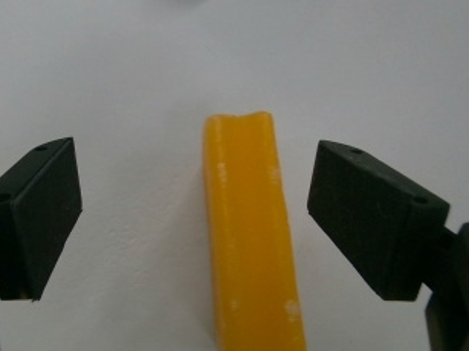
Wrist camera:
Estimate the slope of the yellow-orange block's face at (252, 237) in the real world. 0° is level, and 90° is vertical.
3°

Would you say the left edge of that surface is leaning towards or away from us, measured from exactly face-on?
towards

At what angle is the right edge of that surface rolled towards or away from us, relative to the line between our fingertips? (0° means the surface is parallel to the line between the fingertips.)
5° towards

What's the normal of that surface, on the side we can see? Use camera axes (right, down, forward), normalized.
[0.09, -0.29, -0.95]

